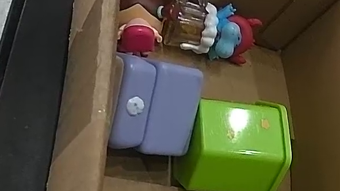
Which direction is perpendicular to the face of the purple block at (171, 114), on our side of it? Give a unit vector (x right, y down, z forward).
[0.41, 0.08, -0.91]
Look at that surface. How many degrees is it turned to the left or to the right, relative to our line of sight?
25° to the right.
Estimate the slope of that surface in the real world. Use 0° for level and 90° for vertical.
30°.
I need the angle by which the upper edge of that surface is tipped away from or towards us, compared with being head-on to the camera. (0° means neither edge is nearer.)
8° towards us.
